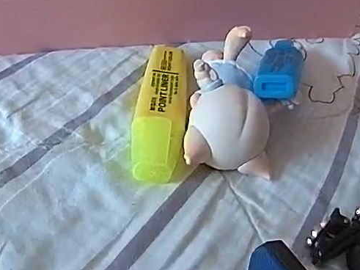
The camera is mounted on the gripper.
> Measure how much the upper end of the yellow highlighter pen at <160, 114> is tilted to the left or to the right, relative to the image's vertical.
7° right
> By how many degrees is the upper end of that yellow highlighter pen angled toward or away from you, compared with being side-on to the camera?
52° away
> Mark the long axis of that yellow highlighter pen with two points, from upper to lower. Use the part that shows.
<168, 46> and <151, 182>
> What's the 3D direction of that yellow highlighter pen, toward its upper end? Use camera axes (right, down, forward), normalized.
x=0.05, y=-0.67, z=0.74
